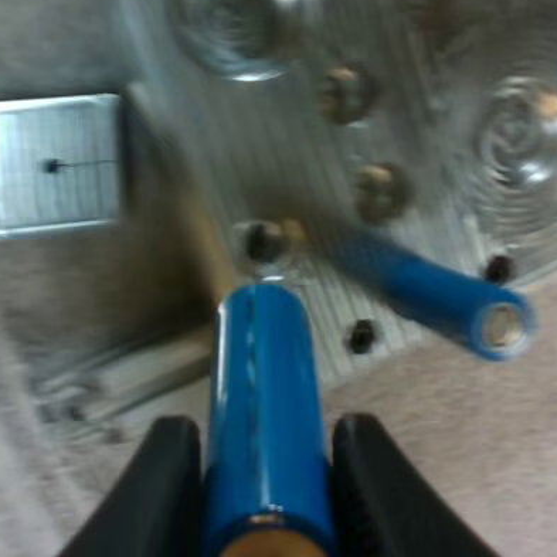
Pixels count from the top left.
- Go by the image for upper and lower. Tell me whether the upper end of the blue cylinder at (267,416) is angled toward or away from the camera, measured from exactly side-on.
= away
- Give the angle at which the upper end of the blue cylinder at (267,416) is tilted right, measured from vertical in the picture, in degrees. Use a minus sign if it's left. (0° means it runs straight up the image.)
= -2
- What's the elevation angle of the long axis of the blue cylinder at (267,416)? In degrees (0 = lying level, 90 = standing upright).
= 70 deg
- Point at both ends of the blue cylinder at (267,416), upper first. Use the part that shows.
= (263,285) and (271,556)
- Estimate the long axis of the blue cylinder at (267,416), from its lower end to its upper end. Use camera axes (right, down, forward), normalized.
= (-0.03, -0.40, 0.92)
